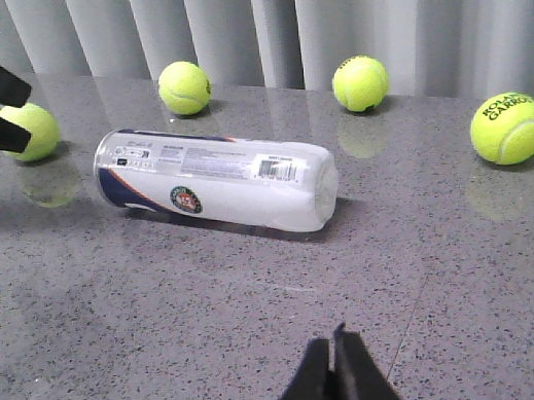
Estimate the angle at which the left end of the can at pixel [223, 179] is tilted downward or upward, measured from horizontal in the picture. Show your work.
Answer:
Ends: left [94, 164]; right [337, 193]
Result: up by 7°
